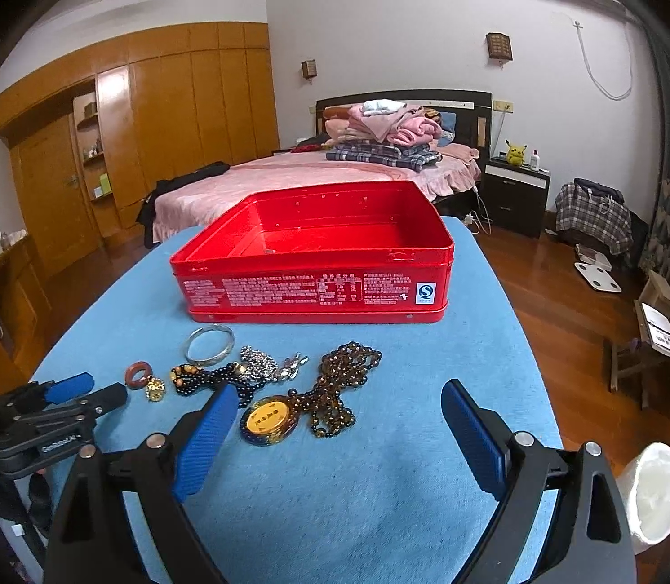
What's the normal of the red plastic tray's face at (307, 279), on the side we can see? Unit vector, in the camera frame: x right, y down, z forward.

(-0.11, 0.56, -0.82)

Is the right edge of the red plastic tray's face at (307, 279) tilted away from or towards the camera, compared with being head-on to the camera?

towards the camera

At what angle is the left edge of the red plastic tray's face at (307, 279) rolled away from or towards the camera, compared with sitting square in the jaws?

away from the camera by 6°

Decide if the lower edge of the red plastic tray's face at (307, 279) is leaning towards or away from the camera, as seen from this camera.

away from the camera

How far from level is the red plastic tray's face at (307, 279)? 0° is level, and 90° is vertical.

89°

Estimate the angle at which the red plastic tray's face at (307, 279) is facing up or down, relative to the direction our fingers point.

down by 22°

